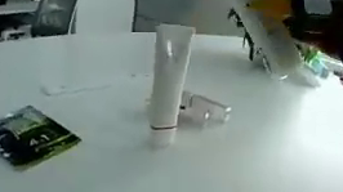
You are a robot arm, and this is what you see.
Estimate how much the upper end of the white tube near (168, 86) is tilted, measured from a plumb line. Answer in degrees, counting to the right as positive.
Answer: -3
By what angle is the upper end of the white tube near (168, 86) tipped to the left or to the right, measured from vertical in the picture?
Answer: Right by 6°
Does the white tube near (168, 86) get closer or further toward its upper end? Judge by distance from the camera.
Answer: Closer
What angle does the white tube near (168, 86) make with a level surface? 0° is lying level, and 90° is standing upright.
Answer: 87°
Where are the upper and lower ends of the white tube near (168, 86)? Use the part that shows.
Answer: (174, 24) and (161, 147)
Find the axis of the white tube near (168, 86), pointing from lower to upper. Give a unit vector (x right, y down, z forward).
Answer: x=0.11, y=-0.93, z=-0.36
